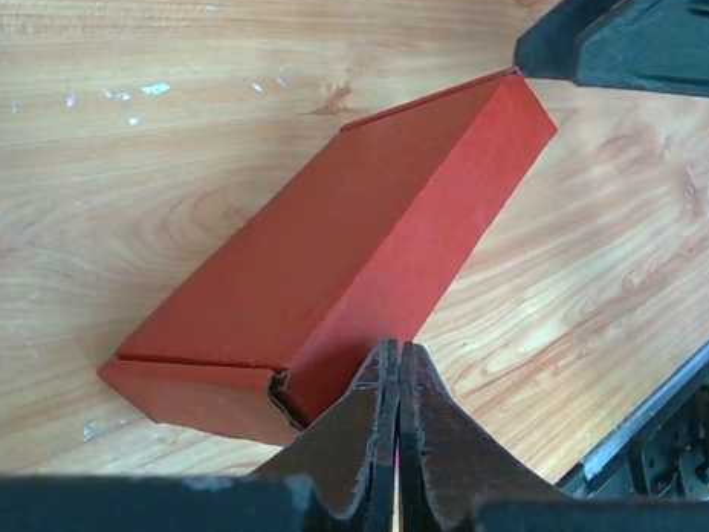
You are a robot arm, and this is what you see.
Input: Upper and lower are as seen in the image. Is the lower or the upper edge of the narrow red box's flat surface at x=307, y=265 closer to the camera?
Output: the lower edge
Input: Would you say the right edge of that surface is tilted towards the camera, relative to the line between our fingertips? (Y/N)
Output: Y
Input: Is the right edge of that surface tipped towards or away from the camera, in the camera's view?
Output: towards the camera
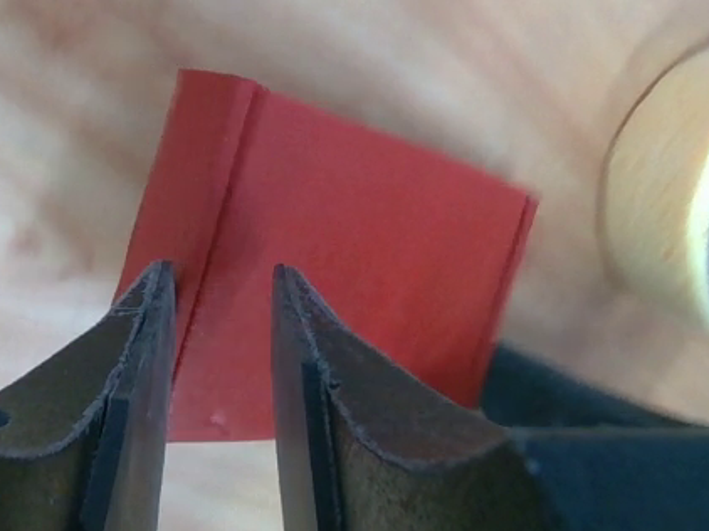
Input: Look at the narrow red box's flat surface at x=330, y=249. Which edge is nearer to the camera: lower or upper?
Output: the upper edge
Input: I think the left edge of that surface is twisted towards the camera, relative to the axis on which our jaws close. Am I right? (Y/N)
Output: Y
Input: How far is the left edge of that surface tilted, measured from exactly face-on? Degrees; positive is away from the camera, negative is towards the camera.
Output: -47
